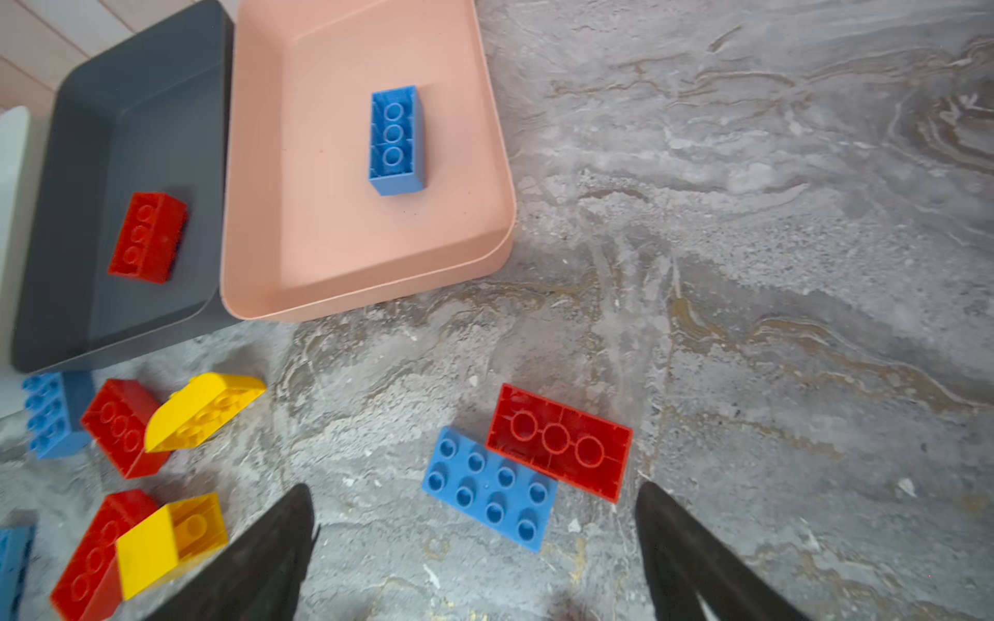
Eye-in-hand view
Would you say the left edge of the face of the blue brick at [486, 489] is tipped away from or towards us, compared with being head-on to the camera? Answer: away
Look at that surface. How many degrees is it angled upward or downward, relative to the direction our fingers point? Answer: 42° up
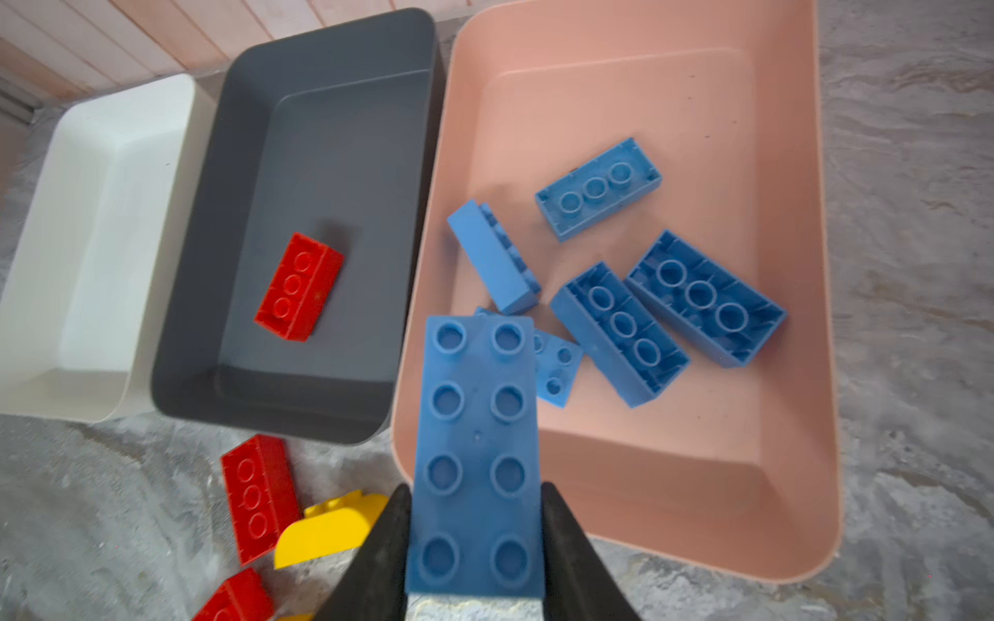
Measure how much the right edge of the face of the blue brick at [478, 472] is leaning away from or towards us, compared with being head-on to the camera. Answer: 0°
